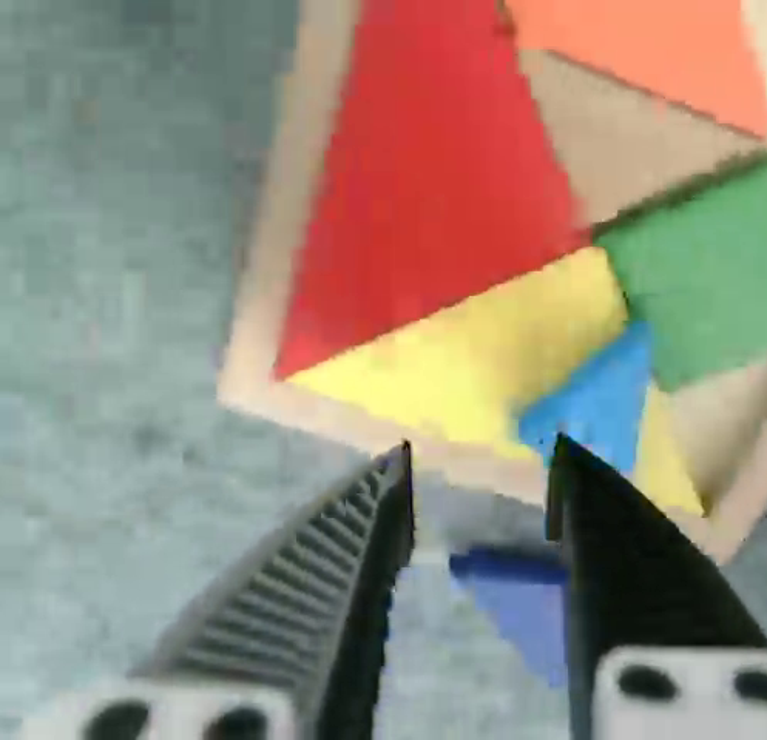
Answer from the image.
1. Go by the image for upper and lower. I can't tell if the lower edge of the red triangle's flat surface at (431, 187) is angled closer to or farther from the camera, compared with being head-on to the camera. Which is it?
farther from the camera
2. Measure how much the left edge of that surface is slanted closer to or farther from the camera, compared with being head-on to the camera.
farther from the camera by 4°
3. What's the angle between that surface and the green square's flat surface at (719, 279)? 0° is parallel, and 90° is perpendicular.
2°
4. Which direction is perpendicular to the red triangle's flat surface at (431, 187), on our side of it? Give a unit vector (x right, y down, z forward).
x=-0.13, y=0.44, z=-0.89
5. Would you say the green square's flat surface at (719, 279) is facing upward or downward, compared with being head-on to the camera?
downward
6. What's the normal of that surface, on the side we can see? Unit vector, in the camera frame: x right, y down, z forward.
x=-0.12, y=0.40, z=-0.91
